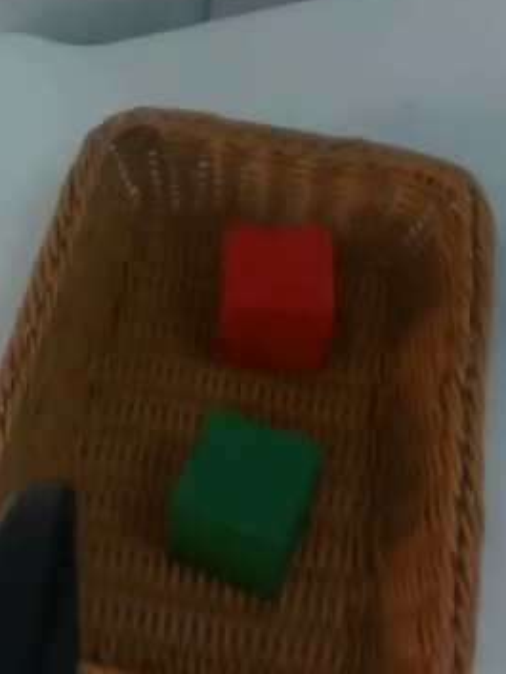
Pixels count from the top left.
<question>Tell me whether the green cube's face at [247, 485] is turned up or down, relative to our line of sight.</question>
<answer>Up.</answer>
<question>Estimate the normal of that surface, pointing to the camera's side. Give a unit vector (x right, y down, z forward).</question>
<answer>x=0.09, y=-0.58, z=-0.81</answer>
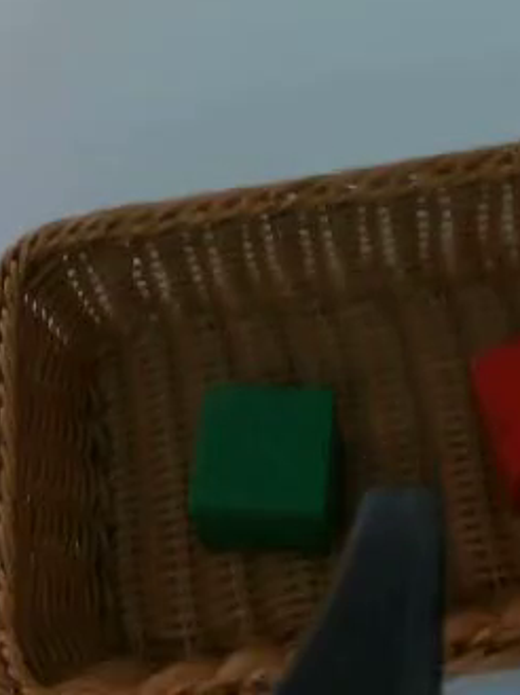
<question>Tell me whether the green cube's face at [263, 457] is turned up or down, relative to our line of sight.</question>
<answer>Up.</answer>
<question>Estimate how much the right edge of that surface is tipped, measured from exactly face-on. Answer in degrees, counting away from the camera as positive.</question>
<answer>-8</answer>
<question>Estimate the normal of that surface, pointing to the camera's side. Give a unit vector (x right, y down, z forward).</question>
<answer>x=-0.13, y=-0.41, z=-0.90</answer>
